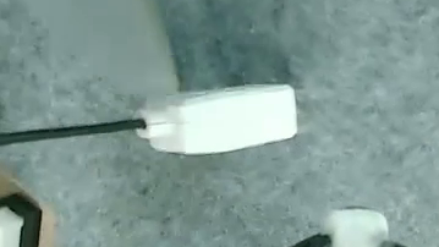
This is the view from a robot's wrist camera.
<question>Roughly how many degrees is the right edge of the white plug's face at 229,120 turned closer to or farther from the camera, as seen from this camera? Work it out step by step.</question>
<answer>Normal (right, down, forward): x=0.36, y=0.15, z=-0.92
Result: Farther by 22 degrees.</answer>
